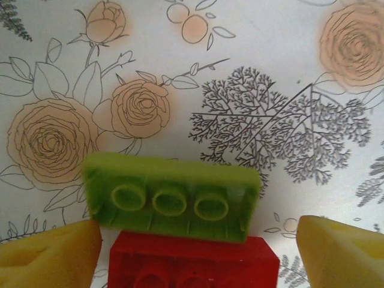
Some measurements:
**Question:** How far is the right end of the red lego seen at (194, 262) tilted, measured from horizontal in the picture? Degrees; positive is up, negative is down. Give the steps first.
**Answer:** Ends: right (279, 265); left (109, 257)
Result: -3

